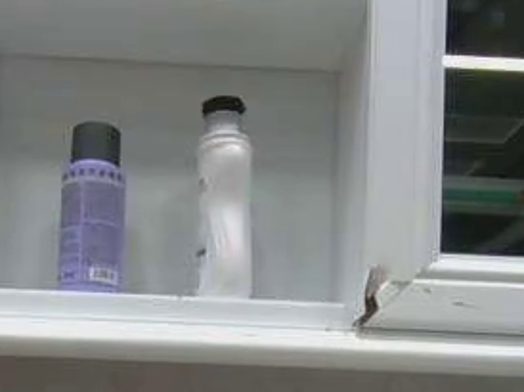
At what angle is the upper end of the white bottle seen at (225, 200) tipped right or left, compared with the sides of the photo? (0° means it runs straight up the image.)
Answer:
0 degrees.
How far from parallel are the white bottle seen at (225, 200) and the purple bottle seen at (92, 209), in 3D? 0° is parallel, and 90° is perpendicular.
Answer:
4 degrees.
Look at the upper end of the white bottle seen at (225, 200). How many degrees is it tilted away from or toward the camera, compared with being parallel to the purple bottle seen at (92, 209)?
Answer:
1 degree toward the camera.
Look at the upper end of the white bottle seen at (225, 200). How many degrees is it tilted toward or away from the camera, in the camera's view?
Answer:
23 degrees away from the camera.
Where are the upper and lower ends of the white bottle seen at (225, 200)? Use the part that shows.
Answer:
(224, 96) and (226, 298)
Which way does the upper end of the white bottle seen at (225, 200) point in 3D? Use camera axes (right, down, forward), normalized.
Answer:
x=-0.03, y=-0.92, z=0.39
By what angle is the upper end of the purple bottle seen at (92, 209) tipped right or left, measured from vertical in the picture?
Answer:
4 degrees right.
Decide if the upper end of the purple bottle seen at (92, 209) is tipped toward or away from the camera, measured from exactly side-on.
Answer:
Away from the camera.
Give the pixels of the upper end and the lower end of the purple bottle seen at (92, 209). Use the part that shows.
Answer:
(99, 122) and (86, 291)
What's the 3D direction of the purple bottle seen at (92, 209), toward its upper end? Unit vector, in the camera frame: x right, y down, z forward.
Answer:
x=0.03, y=-0.91, z=0.41
